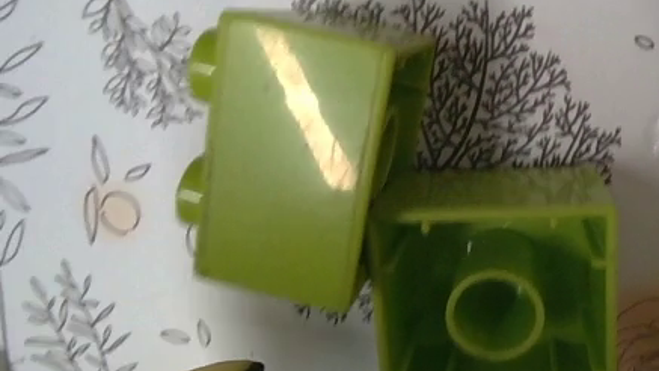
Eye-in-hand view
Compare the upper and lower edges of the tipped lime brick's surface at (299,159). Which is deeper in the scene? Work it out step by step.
Normal (right, down, forward): [-0.32, 0.27, -0.91]
Result: the lower edge

